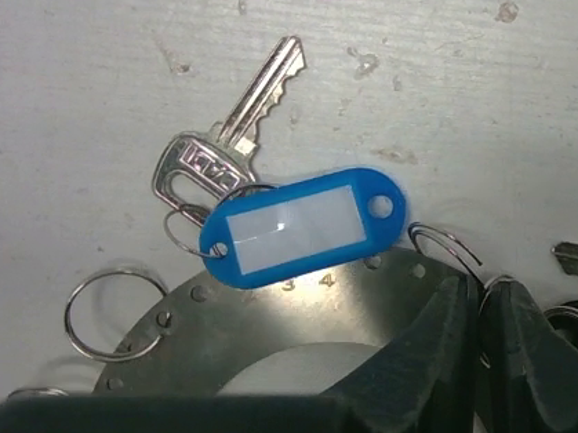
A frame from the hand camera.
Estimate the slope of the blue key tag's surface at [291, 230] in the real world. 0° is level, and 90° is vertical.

6 deg

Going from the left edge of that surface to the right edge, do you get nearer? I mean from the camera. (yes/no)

yes

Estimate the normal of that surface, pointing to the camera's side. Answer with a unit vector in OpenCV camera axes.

x=-0.26, y=0.05, z=-0.97

